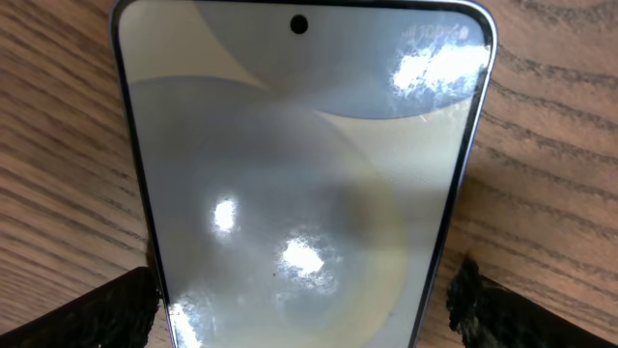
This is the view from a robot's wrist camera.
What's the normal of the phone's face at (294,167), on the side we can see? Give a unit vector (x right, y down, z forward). [-0.01, 0.39, -0.92]
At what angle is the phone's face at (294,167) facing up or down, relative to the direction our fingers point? 3 deg up
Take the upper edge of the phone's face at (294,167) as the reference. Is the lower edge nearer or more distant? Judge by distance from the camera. more distant
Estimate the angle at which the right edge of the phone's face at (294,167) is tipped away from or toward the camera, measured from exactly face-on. 4 deg toward
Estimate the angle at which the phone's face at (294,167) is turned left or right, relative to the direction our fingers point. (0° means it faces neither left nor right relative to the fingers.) 0 deg
